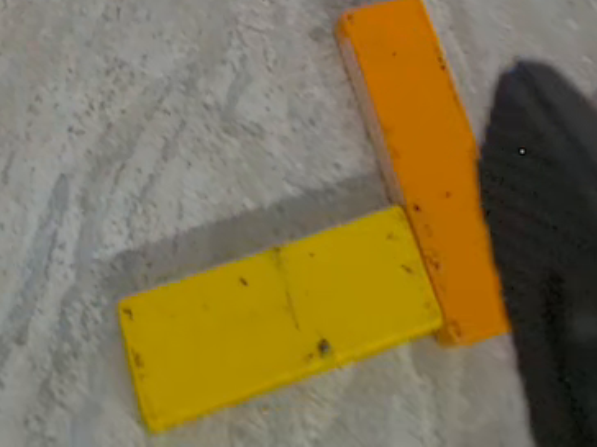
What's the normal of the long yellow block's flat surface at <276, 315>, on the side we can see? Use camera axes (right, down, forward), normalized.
(0.19, -0.13, -0.97)
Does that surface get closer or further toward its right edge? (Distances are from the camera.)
Further
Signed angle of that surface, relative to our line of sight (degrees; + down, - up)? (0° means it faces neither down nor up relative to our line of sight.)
-4
